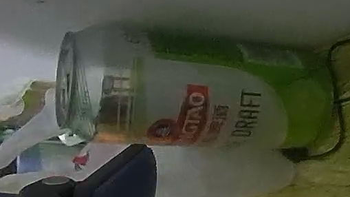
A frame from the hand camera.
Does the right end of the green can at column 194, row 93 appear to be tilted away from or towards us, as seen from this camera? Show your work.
Ends: right column 332, row 106; left column 56, row 77
Axis, left to right (right, down, forward): x=0.94, y=0.09, z=0.34
Result: away
